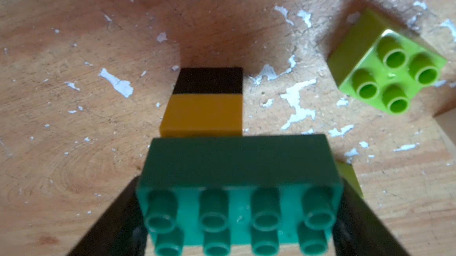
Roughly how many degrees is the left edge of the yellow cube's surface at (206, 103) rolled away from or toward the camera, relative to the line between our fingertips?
Away from the camera by 1°.
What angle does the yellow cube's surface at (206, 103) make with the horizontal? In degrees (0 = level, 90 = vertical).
88°.
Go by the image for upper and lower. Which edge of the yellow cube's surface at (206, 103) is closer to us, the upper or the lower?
The lower edge.
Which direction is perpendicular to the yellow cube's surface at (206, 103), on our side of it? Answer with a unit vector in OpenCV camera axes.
x=-0.05, y=-0.67, z=-0.74
